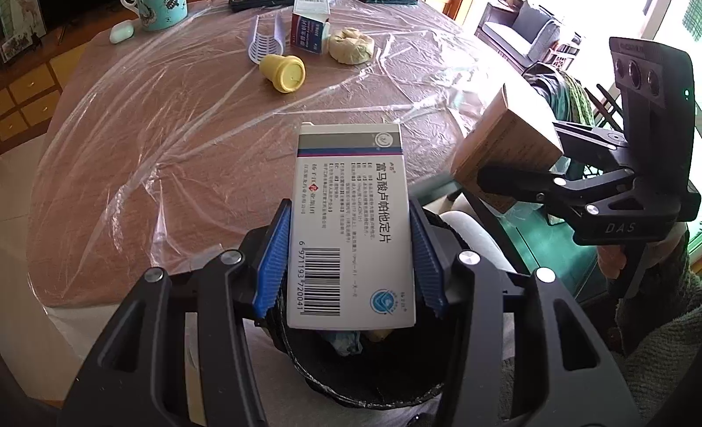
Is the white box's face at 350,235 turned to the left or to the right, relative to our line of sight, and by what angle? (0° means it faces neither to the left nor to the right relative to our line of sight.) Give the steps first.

Normal (right, down, forward): (-0.01, -0.28, -0.96)
Result: 1° to the left

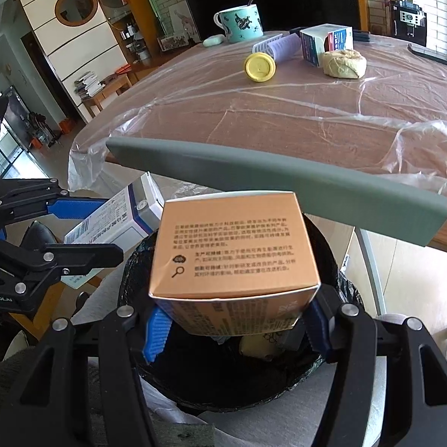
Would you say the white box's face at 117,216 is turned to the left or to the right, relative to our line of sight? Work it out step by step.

Normal (right, down, forward): (-0.38, -0.60, -0.70)
Result: to the left

